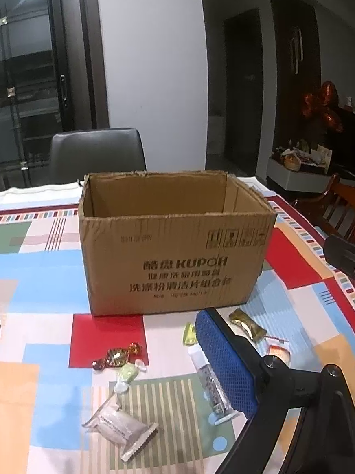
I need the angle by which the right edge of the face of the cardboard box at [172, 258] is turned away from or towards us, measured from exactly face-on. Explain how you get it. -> Normal (right, down, forward): (0.22, 0.54, -0.81)
Result: away by 15 degrees
